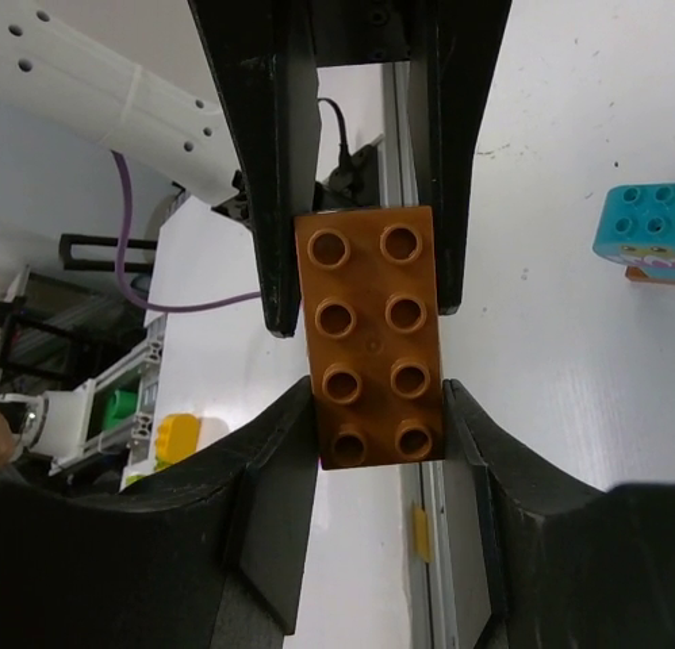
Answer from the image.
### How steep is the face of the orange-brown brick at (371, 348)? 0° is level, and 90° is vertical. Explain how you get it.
Normal (right, down, forward): x=-0.08, y=0.19, z=-0.98
Up: x=-0.77, y=-0.26, z=-0.58
Result: 54 deg.

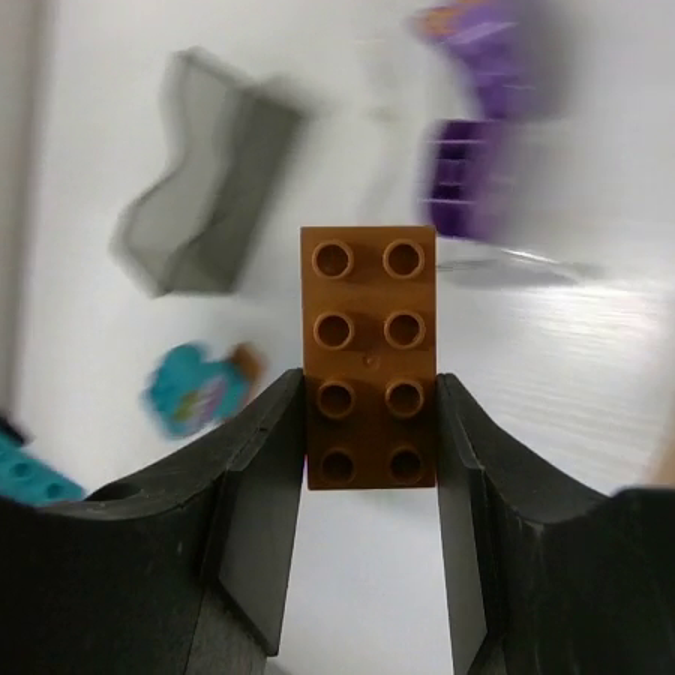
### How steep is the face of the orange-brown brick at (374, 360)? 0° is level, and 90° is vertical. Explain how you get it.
Normal (right, down, forward): x=-0.10, y=0.11, z=-0.99
Up: x=-0.69, y=-0.03, z=-0.72
Result: 39 deg.

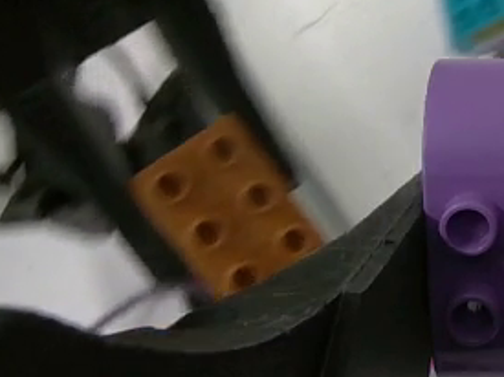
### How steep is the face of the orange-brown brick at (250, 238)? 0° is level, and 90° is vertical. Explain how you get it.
Normal (right, down, forward): x=0.06, y=-0.02, z=-1.00
Up: x=-0.79, y=-0.06, z=-0.60
Result: 56 deg.

